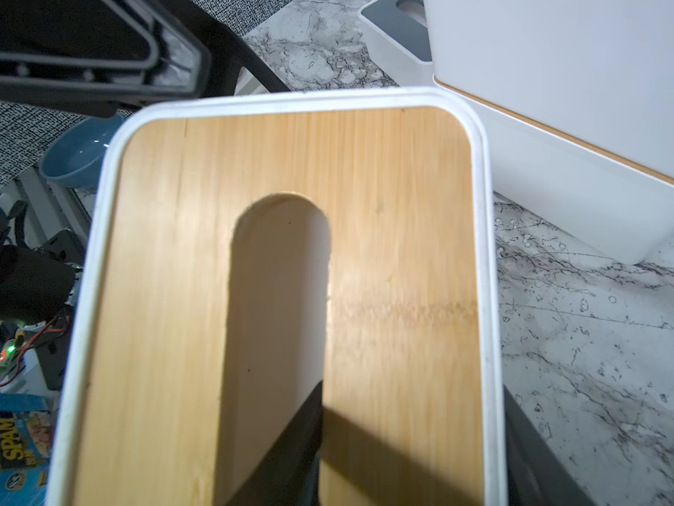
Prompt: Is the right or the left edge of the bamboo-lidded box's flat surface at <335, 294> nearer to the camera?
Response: Right.

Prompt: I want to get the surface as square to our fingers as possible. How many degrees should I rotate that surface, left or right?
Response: Turn it right by 5°.

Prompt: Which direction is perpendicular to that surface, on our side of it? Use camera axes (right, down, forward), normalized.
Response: (-0.31, -0.13, -0.94)

